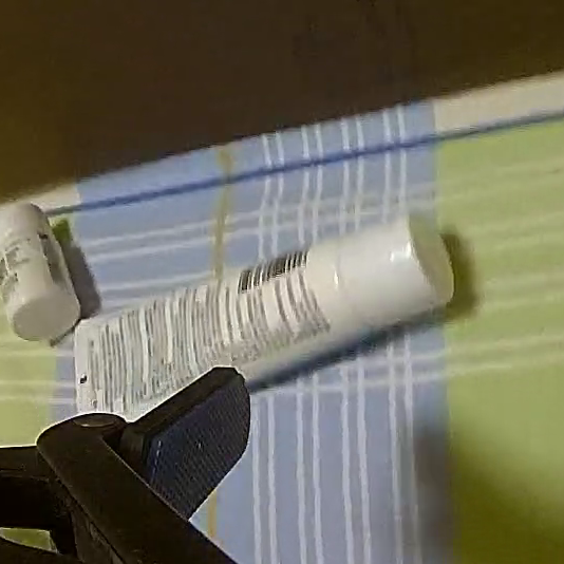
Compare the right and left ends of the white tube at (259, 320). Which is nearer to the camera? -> Right.
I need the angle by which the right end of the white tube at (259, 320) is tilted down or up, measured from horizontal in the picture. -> Up by 18 deg.
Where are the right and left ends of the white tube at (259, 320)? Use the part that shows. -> (451, 257) and (68, 379)
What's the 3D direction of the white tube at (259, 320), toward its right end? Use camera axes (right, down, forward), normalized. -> x=0.80, y=-0.28, z=-0.53
